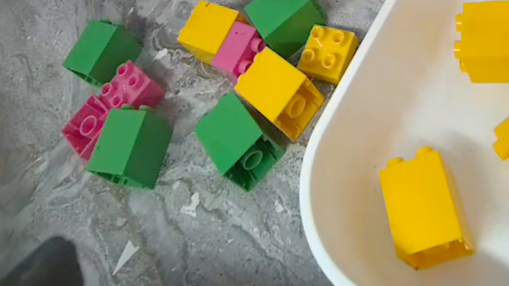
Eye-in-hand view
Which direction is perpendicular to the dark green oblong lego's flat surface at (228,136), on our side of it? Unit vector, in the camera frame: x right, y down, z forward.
(-0.47, -0.33, -0.82)
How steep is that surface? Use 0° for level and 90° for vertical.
0 degrees
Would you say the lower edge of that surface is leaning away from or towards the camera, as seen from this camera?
towards
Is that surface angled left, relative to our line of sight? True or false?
true
